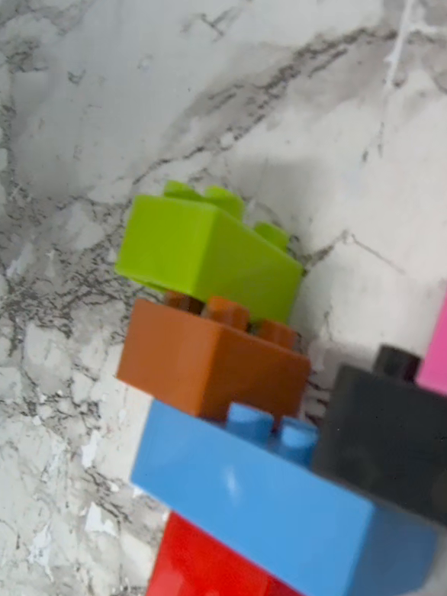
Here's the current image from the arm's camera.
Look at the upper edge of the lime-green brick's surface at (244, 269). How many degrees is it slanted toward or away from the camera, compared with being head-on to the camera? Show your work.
Normal (right, down, forward): x=0.58, y=0.14, z=-0.81
Result: Toward by 8°.
